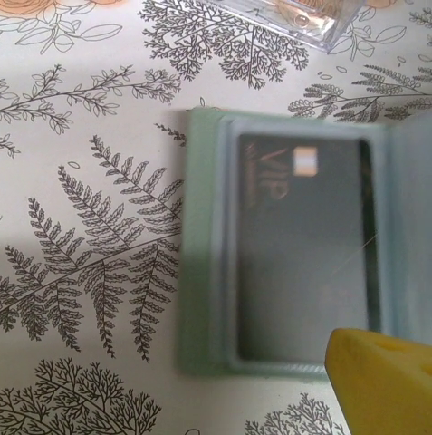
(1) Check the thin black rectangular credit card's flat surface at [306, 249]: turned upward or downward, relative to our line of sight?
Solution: up
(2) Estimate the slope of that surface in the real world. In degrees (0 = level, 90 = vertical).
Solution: 3 degrees
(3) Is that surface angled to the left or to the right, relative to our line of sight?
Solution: right
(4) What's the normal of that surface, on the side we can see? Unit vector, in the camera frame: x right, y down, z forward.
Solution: (0.24, -0.23, -0.94)
